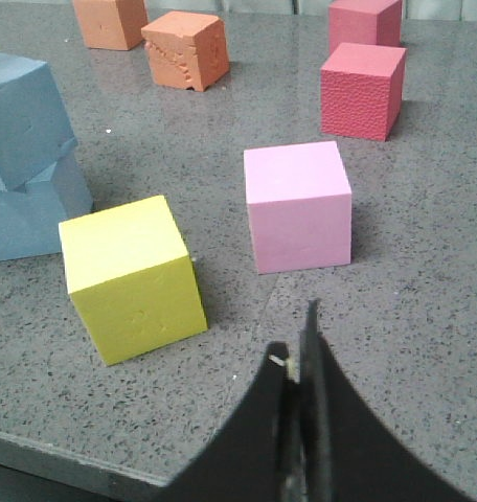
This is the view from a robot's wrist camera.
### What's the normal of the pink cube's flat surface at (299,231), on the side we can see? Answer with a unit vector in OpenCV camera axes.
x=0.03, y=0.68, z=-0.73

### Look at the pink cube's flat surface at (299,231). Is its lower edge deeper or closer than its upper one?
deeper

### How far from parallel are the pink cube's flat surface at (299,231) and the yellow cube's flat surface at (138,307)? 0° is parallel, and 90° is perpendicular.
17 deg

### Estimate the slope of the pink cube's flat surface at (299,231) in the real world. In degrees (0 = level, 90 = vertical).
89 deg

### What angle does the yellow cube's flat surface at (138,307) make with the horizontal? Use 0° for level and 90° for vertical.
89 deg

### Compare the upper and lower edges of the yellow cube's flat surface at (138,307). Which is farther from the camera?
lower

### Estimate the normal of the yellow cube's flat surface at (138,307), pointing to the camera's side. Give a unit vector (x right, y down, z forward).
x=0.32, y=0.60, z=-0.74

